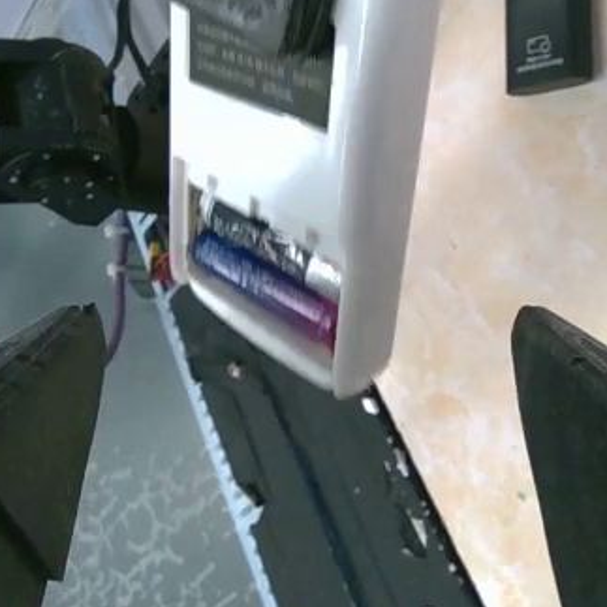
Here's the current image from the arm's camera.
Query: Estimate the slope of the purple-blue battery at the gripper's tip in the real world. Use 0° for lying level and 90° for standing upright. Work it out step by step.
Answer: Ends: left 193,242; right 341,333
Axis, right to left (right, down, forward): (-0.69, -0.42, 0.58)
Up: (-0.72, -0.04, -0.69)
Result: 6°.
